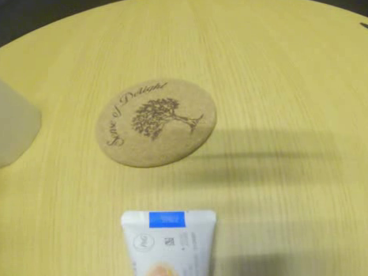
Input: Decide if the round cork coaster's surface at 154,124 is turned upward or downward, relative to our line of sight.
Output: Up.
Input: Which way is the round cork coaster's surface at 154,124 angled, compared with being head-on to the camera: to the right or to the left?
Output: Left.
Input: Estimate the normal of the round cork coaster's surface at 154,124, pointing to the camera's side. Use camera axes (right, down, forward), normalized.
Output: (-0.15, -0.56, -0.81)
